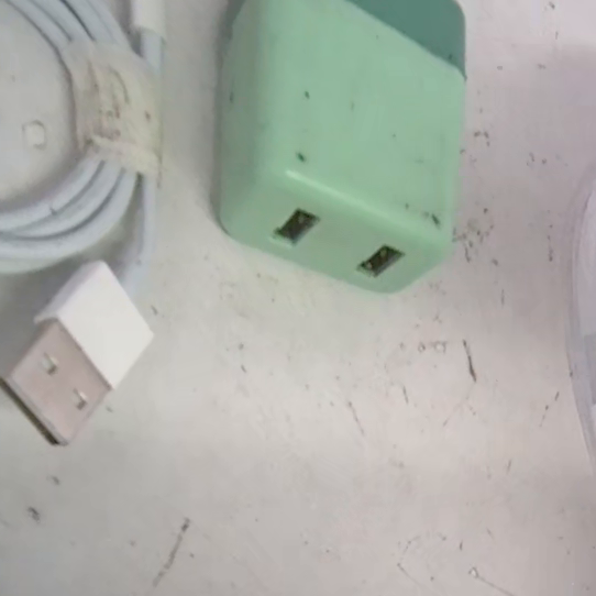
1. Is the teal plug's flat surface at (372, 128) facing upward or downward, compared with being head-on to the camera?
Up
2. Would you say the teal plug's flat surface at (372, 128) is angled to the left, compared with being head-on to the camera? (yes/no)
No
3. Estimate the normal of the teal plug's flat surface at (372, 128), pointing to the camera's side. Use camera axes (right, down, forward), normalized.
x=0.42, y=-0.30, z=-0.86
